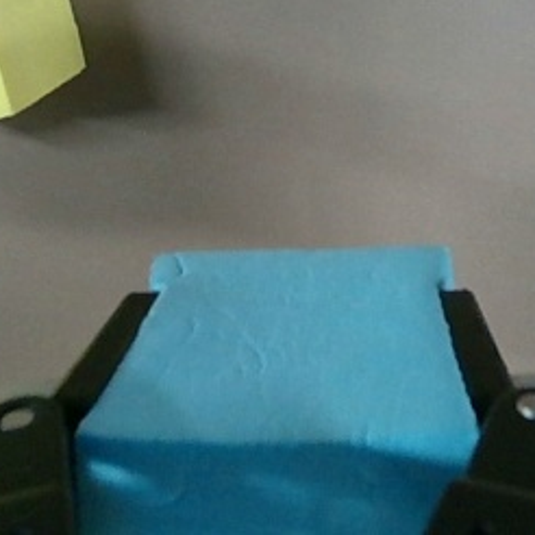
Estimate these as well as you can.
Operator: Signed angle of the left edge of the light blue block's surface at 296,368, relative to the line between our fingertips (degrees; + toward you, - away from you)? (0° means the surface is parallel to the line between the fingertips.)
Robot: 0
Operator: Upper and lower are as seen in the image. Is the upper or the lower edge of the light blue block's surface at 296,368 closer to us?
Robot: Lower
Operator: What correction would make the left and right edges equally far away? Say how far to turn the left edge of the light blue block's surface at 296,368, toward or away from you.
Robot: Turn it toward me by 3°
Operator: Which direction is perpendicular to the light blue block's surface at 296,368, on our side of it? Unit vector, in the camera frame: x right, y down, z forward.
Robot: x=-0.04, y=-0.89, z=-0.46
